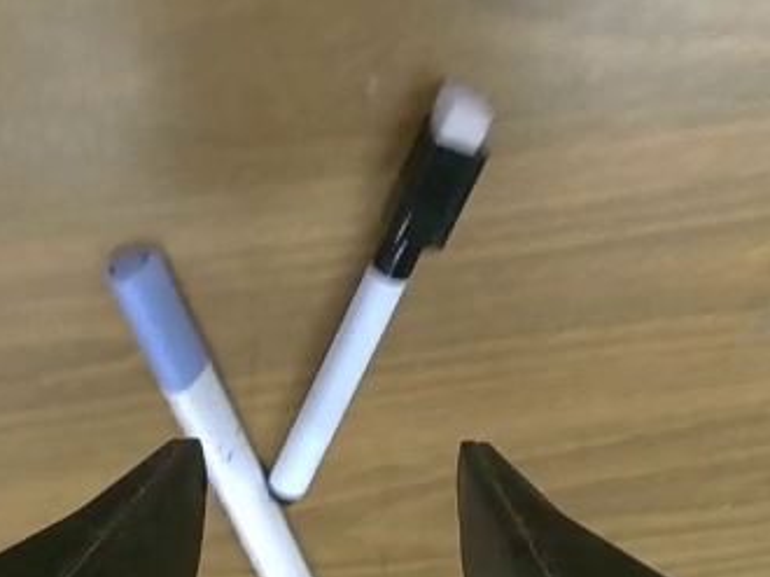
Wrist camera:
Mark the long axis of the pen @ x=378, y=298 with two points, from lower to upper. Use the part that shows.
x=281, y=498 and x=477, y=93
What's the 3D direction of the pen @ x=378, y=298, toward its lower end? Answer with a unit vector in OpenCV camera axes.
(-0.38, 0.78, 0.50)
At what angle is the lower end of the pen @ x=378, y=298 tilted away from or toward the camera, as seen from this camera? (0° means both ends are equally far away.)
33° away from the camera
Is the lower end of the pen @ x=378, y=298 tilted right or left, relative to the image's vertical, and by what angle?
26° left
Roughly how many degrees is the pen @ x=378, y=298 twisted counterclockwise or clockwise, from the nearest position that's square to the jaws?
23° clockwise
